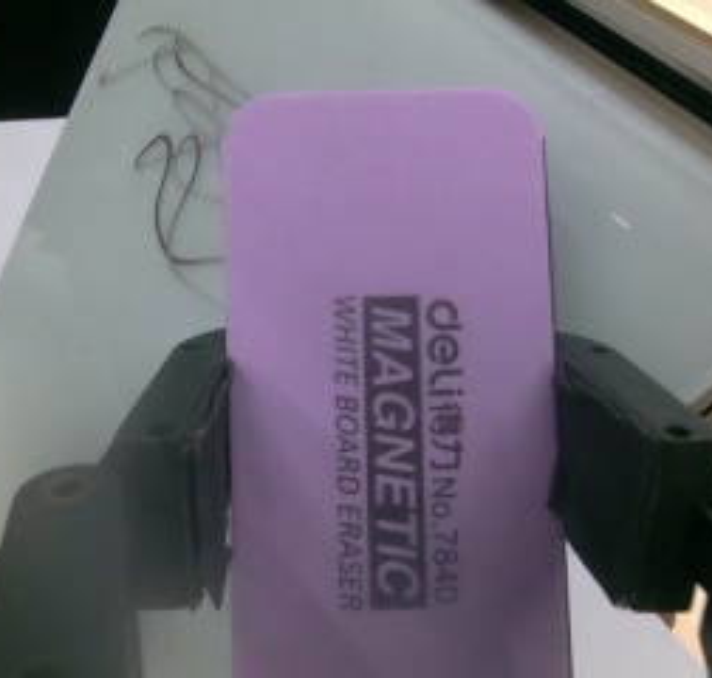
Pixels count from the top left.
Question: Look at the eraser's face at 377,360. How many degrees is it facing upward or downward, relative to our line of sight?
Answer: 2° up.

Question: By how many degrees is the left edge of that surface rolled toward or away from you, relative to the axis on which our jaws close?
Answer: 6° away.

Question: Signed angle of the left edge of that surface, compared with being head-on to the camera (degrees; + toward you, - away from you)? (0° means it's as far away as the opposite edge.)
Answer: -1

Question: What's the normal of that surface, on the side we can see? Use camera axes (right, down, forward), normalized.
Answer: [-0.06, -0.07, -1.00]

